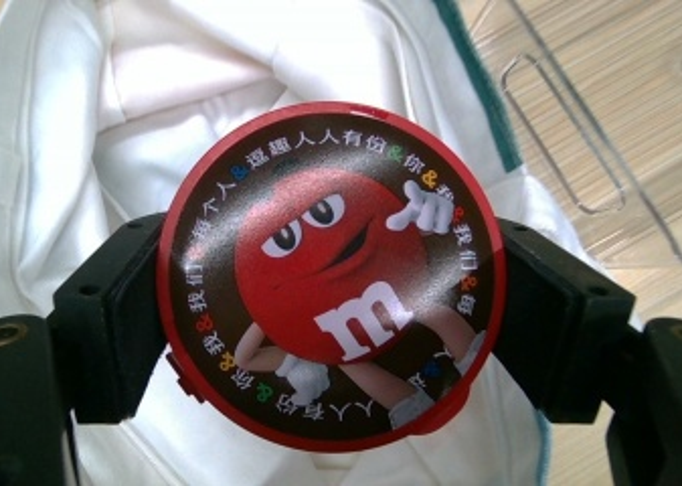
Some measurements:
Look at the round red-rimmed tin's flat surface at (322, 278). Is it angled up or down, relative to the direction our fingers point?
Up.

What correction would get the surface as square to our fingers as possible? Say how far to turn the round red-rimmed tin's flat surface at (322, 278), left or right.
0 degrees.

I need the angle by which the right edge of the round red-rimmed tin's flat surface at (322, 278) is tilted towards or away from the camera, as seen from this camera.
4 degrees away.

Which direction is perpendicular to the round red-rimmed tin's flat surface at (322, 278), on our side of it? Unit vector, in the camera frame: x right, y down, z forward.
x=0.11, y=-0.03, z=-0.99

